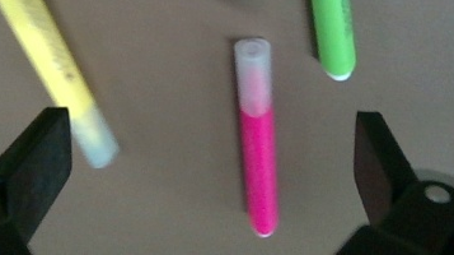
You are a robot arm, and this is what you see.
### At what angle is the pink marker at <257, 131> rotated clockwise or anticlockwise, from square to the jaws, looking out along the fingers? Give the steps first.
Ends: lower <263, 236>; upper <251, 38>
Axis, upper to lower (right, down, forward): x=0.08, y=0.67, z=0.74
Fingers: x=0.03, y=-0.41, z=0.91
Result: 2 degrees anticlockwise

